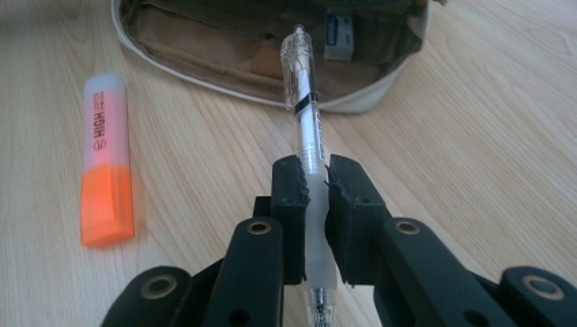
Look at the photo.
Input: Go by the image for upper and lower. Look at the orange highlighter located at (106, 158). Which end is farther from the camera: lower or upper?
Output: Upper.
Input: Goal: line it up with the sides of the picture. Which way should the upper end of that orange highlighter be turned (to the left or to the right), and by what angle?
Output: Turn it right by 1°.
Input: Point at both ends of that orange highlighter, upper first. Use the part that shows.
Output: (104, 71) and (108, 245)
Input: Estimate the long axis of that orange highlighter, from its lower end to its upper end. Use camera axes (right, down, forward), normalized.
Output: [-0.31, -0.83, 0.47]
